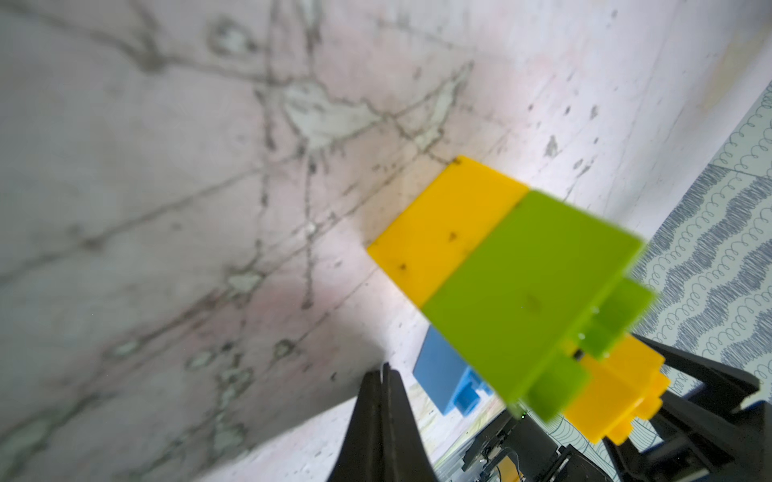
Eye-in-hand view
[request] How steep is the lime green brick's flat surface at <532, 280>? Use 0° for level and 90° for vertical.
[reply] 88 degrees
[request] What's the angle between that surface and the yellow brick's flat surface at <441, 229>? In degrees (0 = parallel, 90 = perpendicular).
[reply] 2 degrees
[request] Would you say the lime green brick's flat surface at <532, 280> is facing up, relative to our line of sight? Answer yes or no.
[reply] yes
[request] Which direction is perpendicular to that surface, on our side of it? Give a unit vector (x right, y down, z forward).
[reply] (-0.37, -0.50, -0.78)
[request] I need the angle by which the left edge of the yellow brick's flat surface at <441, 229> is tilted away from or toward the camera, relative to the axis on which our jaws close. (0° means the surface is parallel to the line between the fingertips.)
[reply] 24 degrees away
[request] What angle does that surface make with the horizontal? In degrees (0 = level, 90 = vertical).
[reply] 90 degrees
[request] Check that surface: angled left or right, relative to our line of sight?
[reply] left
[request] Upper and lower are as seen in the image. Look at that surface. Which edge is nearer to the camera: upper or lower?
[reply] lower
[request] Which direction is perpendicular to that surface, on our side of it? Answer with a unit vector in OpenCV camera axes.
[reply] (-0.40, -0.51, -0.76)
